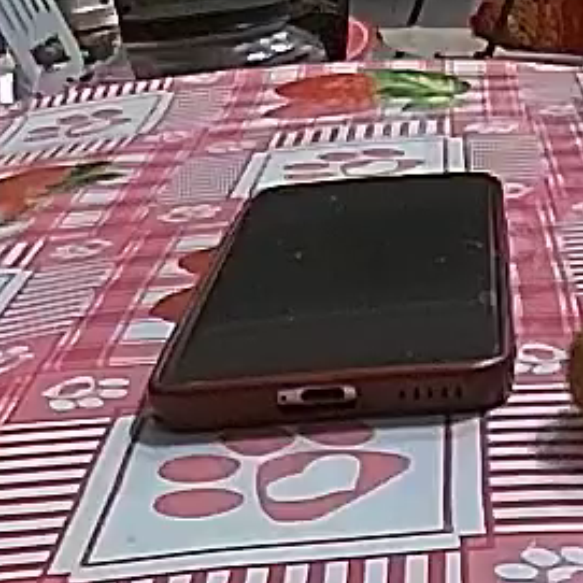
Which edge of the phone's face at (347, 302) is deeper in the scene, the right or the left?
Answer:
left
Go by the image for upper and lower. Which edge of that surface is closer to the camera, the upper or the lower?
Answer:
lower
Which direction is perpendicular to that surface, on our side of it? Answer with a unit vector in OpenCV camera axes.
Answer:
x=-0.10, y=-0.94, z=-0.34
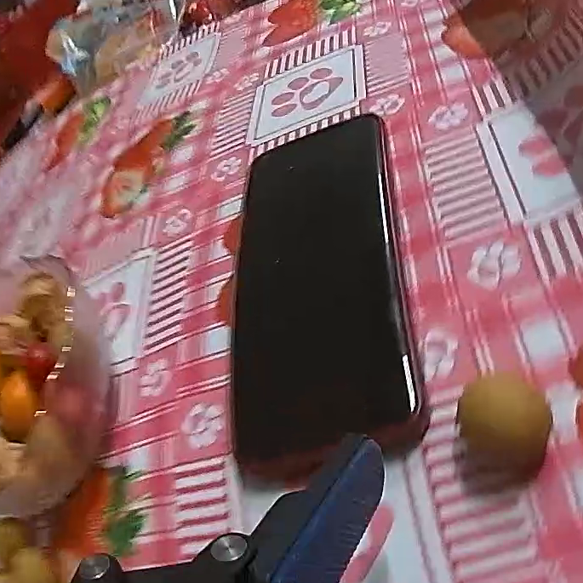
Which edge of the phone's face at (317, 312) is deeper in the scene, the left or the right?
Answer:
left
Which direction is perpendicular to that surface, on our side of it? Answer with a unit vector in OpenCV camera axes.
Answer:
x=-0.47, y=-0.52, z=-0.71
